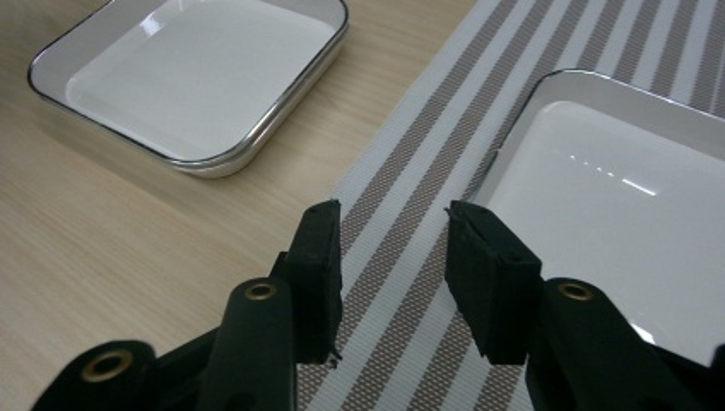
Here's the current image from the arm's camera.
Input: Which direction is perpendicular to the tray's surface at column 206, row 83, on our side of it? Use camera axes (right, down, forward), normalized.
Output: [-0.02, -0.47, -0.88]
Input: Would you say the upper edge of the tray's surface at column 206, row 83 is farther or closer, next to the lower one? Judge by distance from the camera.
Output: farther
